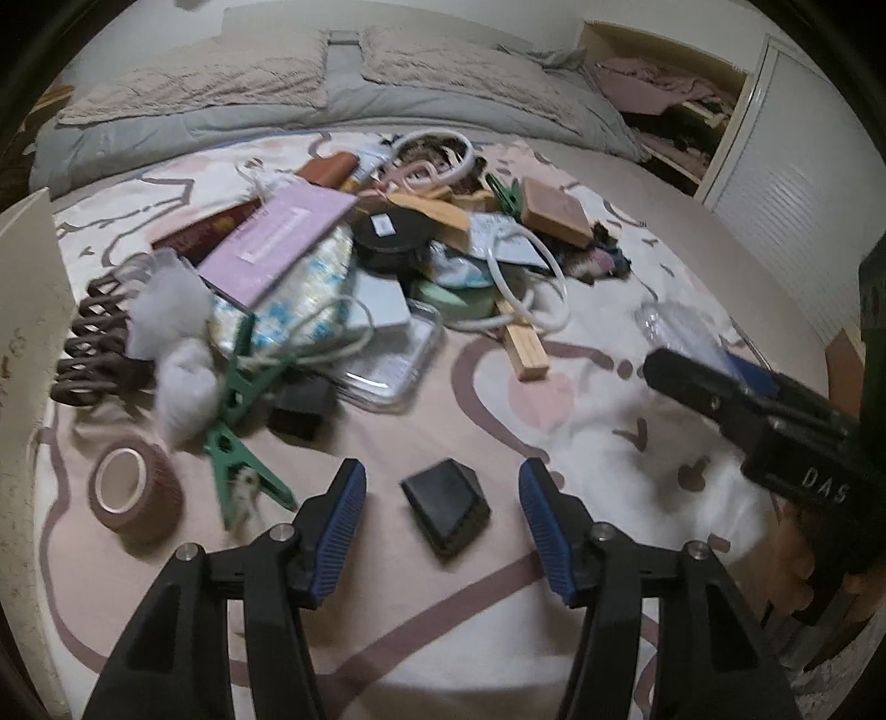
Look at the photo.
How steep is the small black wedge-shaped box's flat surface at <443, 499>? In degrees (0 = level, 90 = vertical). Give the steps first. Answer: Normal (right, down, forward): x=0.07, y=-0.67, z=-0.74
Up: x=0.16, y=-0.68, z=-0.72
Result: 5 degrees
